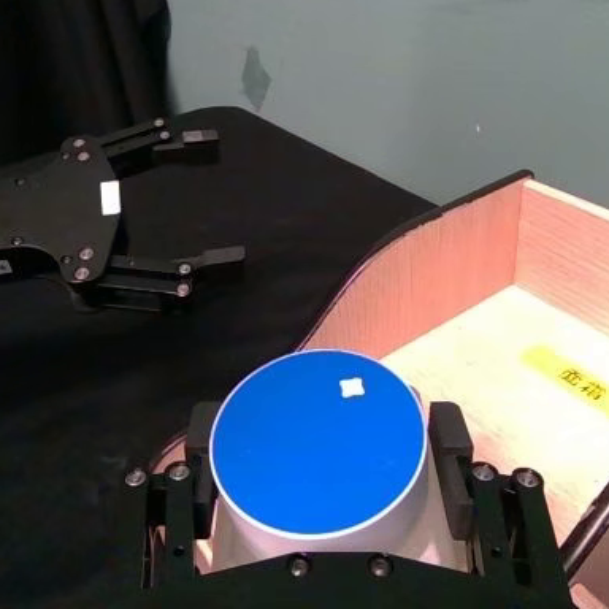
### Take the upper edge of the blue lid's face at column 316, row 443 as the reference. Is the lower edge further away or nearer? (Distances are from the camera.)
nearer

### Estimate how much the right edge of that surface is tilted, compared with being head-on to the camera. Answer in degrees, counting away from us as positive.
-7

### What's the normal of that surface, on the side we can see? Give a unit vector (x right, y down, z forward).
x=-0.11, y=-0.77, z=-0.63

